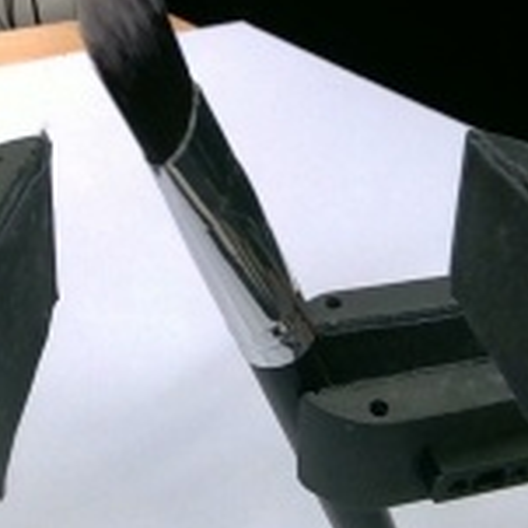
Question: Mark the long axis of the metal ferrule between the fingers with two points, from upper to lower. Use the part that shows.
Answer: <171, 101> and <289, 363>

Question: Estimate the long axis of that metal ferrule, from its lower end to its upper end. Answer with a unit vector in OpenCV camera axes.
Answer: x=-0.26, y=-0.62, z=-0.74

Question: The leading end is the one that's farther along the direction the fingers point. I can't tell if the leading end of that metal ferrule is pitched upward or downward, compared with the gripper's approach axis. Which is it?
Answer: Down.

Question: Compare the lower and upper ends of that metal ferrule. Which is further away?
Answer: Lower.

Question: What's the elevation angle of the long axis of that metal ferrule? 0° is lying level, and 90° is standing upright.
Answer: 59 degrees.

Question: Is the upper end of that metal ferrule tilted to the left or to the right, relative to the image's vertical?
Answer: Left.

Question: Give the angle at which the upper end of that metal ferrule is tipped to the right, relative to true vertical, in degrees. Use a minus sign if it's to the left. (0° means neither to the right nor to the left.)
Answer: -27

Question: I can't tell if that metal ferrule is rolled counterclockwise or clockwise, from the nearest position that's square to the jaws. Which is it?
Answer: CCW.

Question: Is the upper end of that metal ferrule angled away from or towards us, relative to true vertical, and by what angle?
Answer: Towards by 19 degrees.

